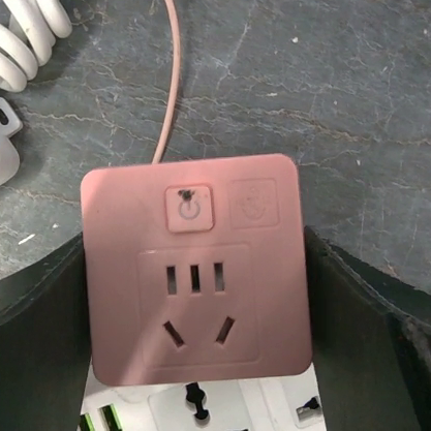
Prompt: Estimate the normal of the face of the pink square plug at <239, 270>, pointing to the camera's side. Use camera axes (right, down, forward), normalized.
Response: (0.01, -0.02, -1.00)

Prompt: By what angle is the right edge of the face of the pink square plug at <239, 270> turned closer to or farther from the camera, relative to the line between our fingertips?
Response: 1° closer to the camera.

